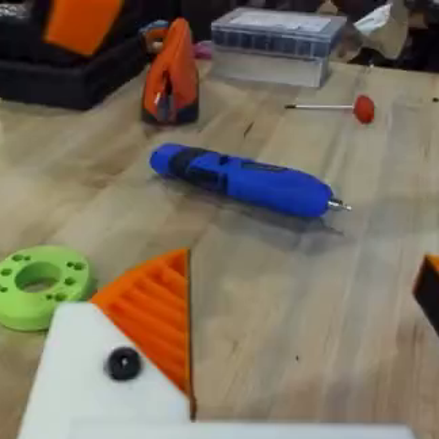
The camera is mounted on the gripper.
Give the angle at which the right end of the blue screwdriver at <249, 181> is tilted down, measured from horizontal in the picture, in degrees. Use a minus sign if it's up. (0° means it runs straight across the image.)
17
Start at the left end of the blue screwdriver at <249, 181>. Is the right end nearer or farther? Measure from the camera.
nearer
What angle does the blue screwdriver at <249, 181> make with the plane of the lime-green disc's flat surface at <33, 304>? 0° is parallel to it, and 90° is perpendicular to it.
0 degrees
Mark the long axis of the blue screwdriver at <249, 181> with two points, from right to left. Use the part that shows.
<349, 211> and <152, 152>
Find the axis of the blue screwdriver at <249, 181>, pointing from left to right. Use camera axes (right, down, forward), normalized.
(0.87, 0.30, -0.40)
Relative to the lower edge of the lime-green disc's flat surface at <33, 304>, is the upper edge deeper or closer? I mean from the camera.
deeper
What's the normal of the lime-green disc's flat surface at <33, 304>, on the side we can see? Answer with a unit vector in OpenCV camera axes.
(0.02, -0.82, -0.57)
